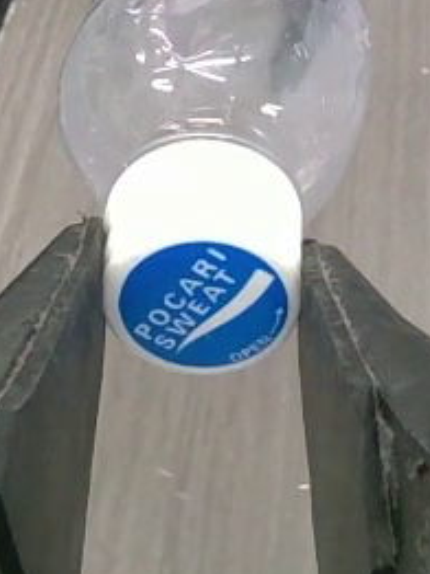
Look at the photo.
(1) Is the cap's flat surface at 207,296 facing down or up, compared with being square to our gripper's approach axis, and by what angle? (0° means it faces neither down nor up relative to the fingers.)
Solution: up by 24 deg
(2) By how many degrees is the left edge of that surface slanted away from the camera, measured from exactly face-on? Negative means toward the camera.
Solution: 2
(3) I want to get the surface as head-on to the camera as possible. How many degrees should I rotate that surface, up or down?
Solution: turn it up by 35 deg
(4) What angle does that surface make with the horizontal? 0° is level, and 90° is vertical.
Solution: 61 deg
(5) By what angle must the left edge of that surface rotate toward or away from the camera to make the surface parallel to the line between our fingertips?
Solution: turn it toward the camera by 1 deg
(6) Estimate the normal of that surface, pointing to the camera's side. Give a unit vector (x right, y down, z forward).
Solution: x=-0.02, y=0.56, z=-0.83
